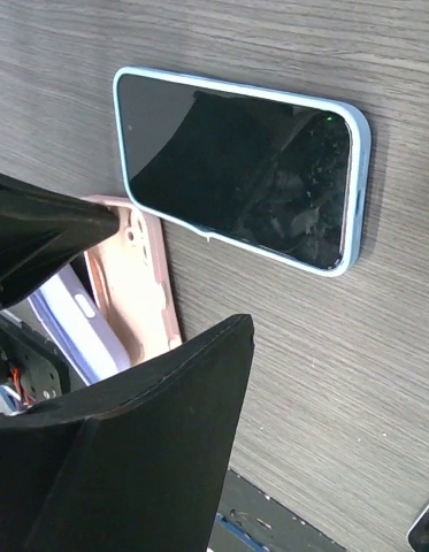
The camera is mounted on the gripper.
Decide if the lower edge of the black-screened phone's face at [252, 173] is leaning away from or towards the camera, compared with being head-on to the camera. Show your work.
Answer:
Normal (right, down, forward): x=-0.72, y=0.32, z=-0.62
Result: Away from the camera.
